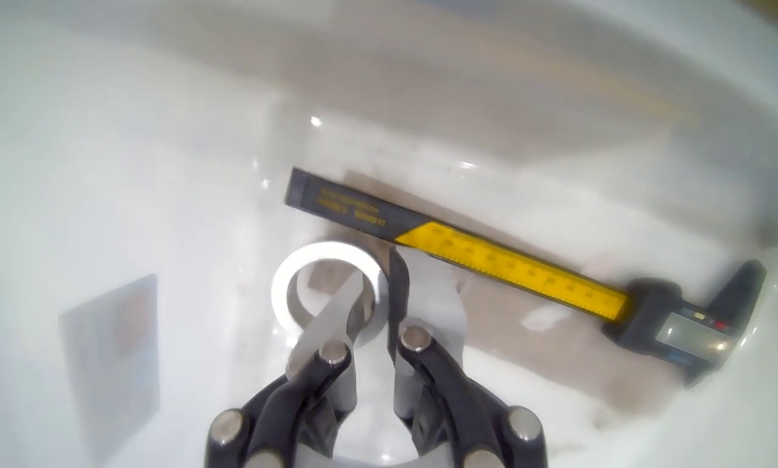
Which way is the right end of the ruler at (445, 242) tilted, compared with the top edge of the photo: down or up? down
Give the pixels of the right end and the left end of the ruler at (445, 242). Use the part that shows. (625, 311) and (288, 184)
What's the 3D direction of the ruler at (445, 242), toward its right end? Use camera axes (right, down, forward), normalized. (0.94, 0.34, 0.03)
